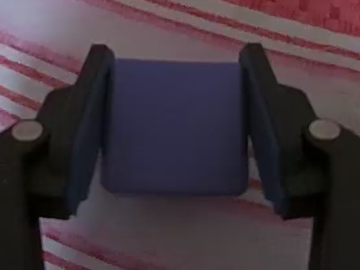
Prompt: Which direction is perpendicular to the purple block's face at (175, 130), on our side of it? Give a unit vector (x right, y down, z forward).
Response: x=-0.01, y=-0.16, z=-0.99

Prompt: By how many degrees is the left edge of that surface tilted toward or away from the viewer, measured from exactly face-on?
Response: away from the viewer by 1°

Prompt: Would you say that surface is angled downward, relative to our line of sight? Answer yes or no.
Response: no

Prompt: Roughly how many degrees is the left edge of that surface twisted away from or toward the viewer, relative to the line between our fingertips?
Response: away from the viewer by 2°

